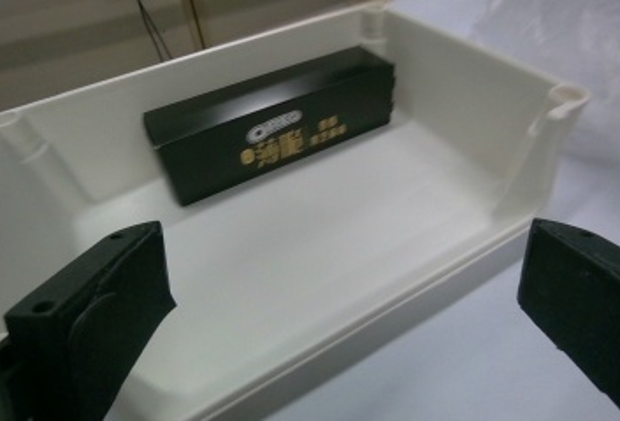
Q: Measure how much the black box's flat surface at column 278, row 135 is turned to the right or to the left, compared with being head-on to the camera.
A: 27 degrees right
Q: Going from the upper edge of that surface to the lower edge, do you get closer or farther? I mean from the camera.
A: farther
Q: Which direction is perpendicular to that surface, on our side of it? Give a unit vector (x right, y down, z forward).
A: [0.47, 0.59, -0.66]
